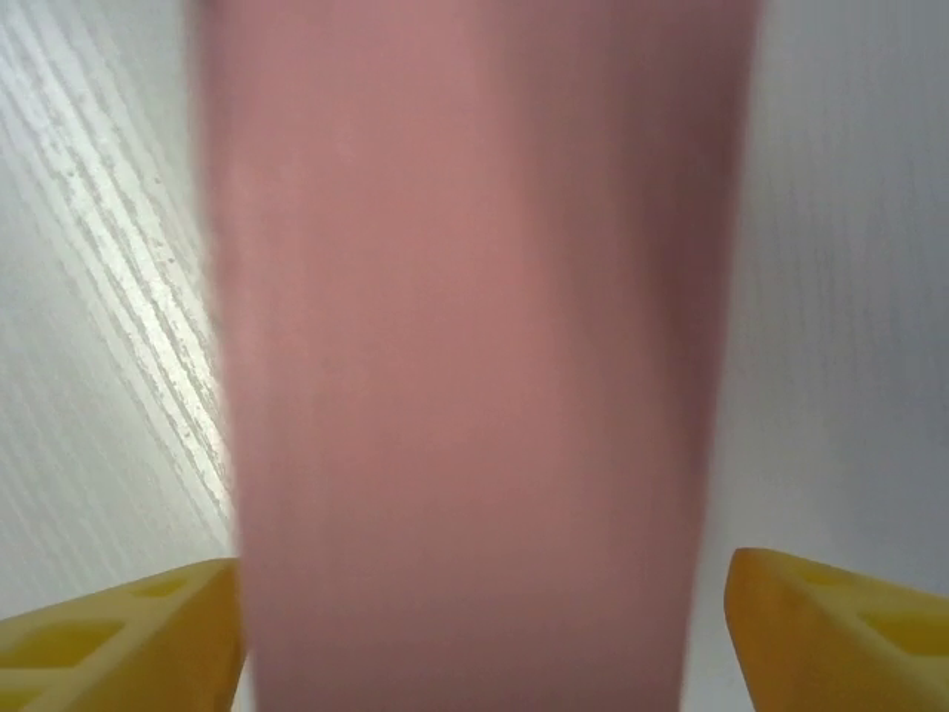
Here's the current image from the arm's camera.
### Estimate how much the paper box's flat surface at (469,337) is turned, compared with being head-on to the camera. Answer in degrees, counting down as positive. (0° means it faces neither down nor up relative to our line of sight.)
15

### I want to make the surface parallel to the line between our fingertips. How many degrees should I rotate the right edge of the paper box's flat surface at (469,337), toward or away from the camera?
Turn it 6 deg toward the camera.

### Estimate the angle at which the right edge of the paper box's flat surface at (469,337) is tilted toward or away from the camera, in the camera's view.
5 deg away from the camera.

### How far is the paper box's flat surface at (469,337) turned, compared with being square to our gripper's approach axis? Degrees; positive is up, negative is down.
9

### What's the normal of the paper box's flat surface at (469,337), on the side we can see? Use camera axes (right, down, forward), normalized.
(0.09, 0.29, -0.95)

